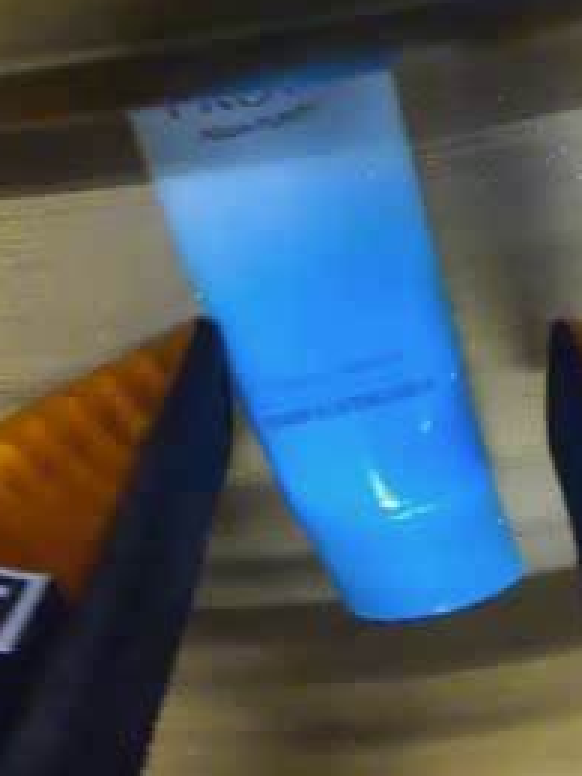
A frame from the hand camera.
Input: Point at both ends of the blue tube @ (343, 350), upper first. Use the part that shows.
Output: (259, 76) and (439, 616)
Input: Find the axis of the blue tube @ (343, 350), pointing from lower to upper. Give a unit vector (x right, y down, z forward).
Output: x=-0.26, y=-0.90, z=-0.35
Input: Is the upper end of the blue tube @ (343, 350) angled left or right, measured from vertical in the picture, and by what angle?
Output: 18° left
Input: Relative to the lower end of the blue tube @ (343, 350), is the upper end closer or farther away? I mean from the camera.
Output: Closer
